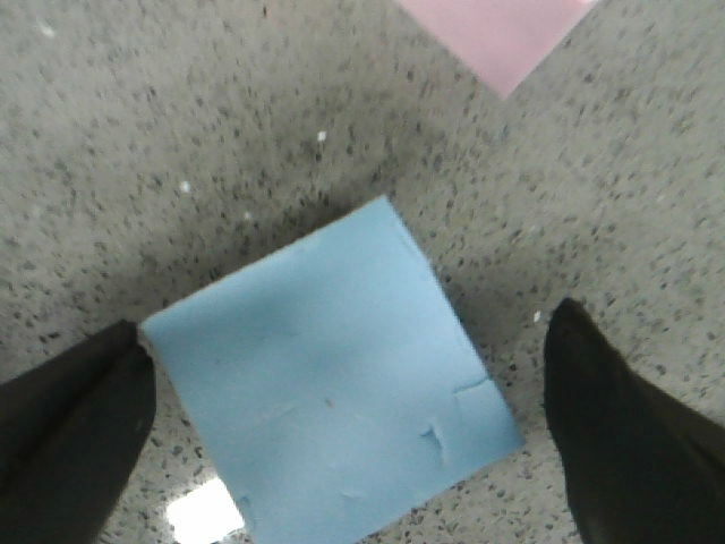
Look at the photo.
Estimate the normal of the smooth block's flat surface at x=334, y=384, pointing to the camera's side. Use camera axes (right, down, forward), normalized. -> x=0.06, y=-0.07, z=-1.00
